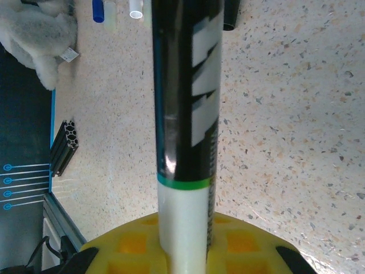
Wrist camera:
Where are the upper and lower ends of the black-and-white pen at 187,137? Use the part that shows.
189,0 and 184,273
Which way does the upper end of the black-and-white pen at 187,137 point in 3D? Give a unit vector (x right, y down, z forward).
(0.01, -0.97, -0.24)
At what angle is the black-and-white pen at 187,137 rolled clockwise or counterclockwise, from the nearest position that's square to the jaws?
clockwise by 2°
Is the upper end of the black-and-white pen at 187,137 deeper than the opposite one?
no
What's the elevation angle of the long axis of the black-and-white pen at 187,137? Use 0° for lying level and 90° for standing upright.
9°
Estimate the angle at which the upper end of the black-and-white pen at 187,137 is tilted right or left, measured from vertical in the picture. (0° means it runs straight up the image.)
right by 1°
